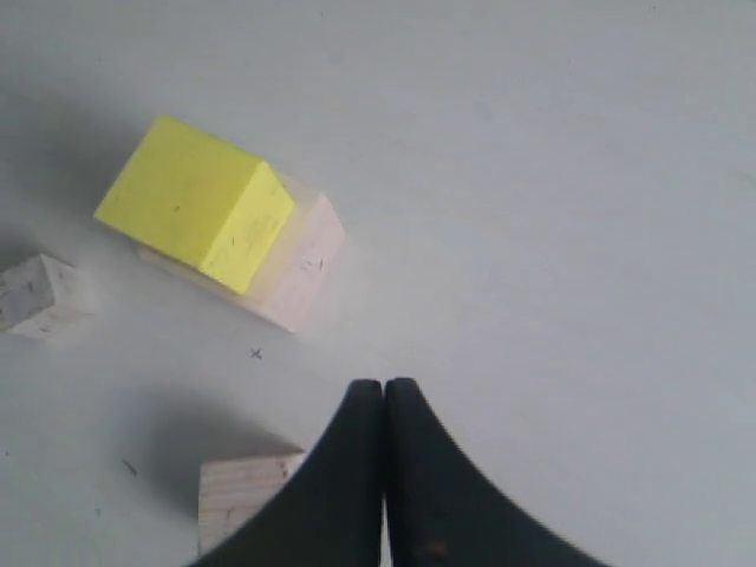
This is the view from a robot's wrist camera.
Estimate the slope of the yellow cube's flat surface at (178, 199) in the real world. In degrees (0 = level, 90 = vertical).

2 degrees.

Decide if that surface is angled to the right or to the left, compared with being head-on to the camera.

To the left.

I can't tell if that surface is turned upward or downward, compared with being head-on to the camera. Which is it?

Upward.

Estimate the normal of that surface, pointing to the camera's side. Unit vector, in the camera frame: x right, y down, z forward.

x=-0.13, y=-0.23, z=-0.97

